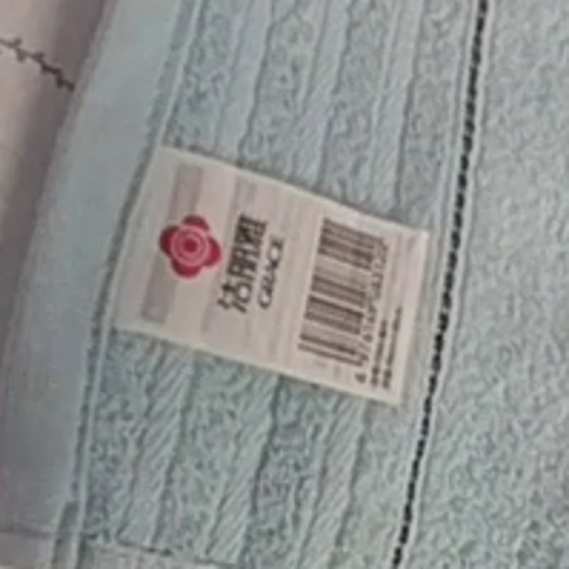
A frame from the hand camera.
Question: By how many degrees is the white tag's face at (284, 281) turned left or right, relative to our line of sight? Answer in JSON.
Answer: {"direction": "right", "degrees": 23}

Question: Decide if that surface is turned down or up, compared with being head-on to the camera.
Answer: Up

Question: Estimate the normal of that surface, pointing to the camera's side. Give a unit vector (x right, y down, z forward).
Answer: [0.39, -0.18, -0.91]

